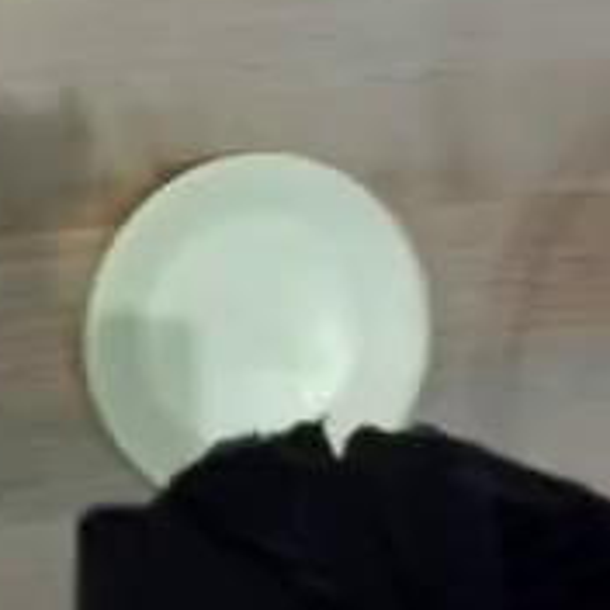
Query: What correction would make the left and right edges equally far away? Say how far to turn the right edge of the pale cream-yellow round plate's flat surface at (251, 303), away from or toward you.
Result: turn it toward me by 20 degrees
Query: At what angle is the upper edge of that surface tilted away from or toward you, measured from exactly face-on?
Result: toward by 4 degrees
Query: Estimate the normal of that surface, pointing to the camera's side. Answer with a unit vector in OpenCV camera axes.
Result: x=0.38, y=0.07, z=-0.92
